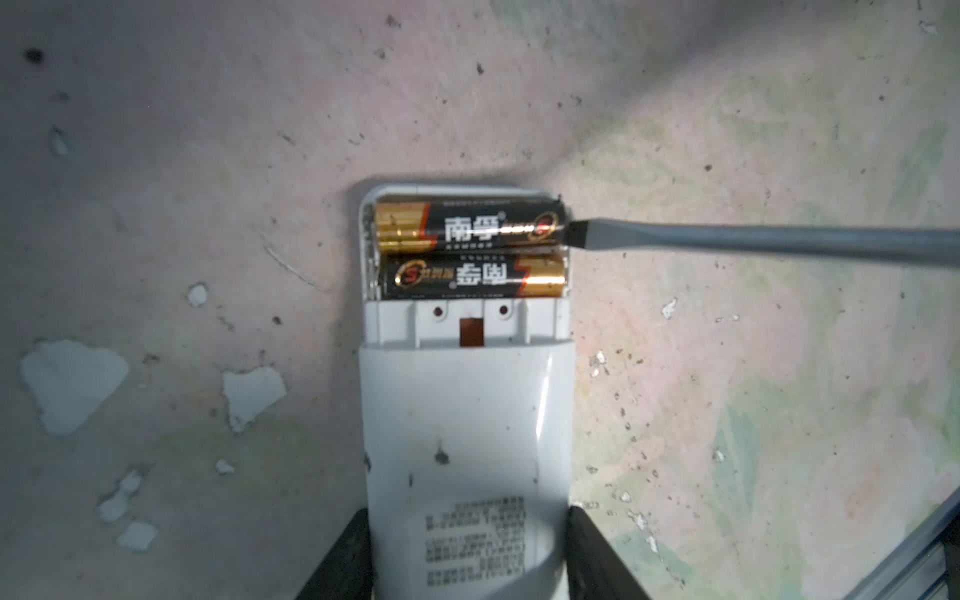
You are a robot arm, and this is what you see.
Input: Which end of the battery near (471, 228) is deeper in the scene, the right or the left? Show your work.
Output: Ends: right (567, 229); left (375, 227)
Axis, left to right (right, down, forward): [0.99, -0.01, 0.17]
Result: Right
